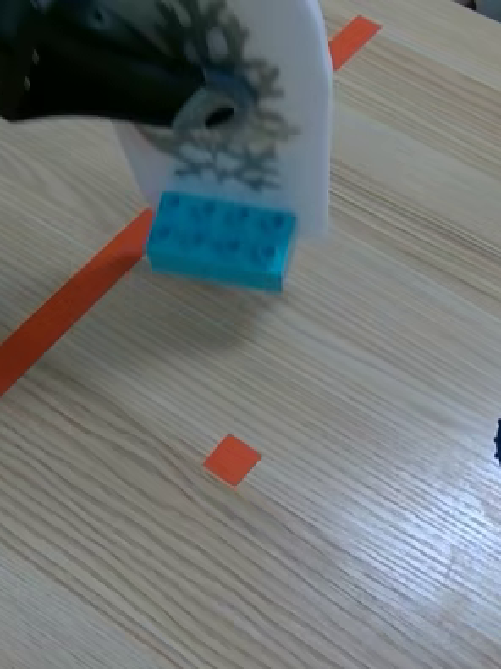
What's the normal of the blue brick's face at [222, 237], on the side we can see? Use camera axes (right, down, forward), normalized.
x=-0.07, y=-0.37, z=-0.93

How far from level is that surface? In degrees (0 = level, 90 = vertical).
13°

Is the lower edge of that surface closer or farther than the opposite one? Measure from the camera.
closer

